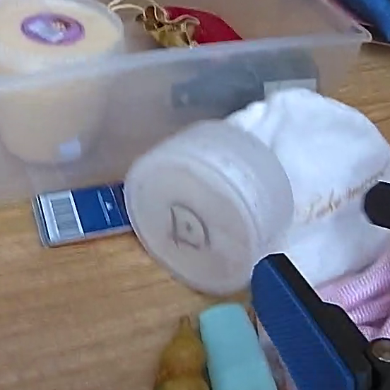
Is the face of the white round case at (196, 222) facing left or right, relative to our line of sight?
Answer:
left
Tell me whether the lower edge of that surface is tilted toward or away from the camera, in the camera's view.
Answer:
away
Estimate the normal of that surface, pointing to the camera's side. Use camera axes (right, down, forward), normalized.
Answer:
[-0.55, 0.49, -0.67]
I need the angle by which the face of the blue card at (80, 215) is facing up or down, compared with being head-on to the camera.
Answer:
up by 33°
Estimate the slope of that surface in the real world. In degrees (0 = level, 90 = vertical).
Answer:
3°
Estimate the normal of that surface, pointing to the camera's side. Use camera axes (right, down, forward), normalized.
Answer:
[0.25, -0.58, -0.77]
